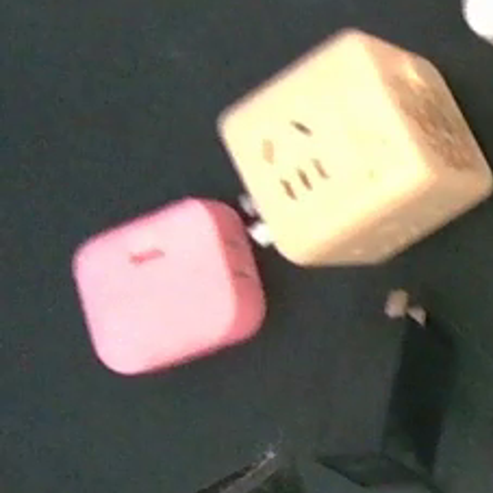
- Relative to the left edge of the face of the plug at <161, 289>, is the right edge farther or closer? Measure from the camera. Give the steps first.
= Normal (right, down, forward): x=-0.60, y=-0.04, z=-0.80
Result: closer
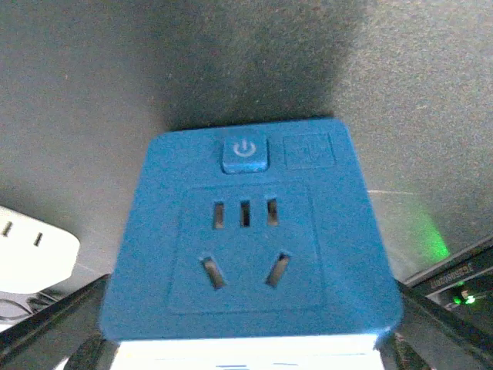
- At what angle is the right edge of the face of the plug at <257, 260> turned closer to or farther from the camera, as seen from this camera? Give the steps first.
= Normal (right, down, forward): x=-0.09, y=-0.55, z=-0.83
Result: 3° closer
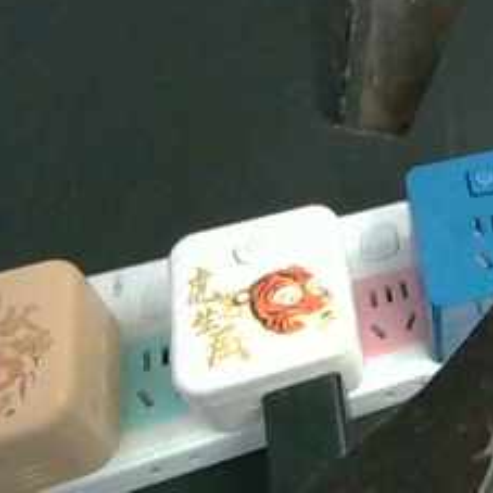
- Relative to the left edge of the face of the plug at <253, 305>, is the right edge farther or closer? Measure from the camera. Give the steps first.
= Normal (right, down, forward): x=-0.18, y=-0.40, z=-0.90
Result: closer
